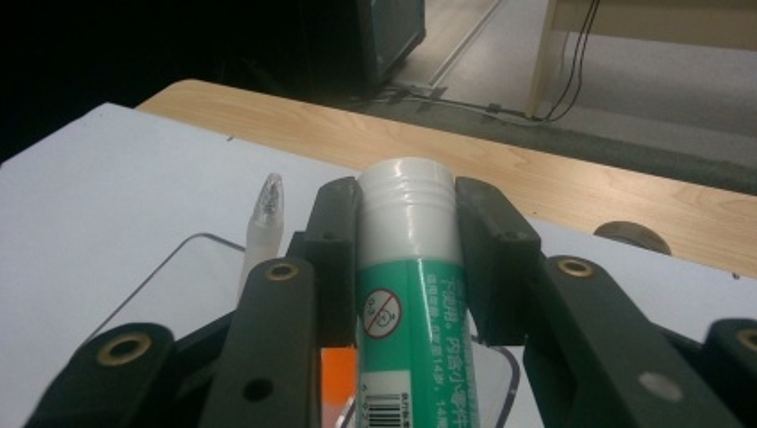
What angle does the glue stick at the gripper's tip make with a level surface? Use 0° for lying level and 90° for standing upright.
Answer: 16°
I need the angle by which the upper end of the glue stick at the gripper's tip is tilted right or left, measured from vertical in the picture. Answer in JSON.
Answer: {"direction": "none", "degrees": 0}
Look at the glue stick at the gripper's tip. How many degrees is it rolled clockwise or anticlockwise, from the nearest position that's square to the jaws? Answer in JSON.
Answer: {"direction": "clockwise", "degrees": 2}
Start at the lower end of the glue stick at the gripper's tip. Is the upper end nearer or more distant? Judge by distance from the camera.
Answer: more distant
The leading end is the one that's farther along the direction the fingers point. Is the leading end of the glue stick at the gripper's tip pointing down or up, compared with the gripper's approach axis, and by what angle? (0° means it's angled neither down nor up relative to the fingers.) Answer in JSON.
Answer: {"direction": "up", "degrees": 46}
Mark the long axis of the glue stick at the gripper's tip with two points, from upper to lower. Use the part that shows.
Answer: [408, 157] and [411, 427]
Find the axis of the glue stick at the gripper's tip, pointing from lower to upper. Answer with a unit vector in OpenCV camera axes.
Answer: (0.03, -0.89, 0.46)
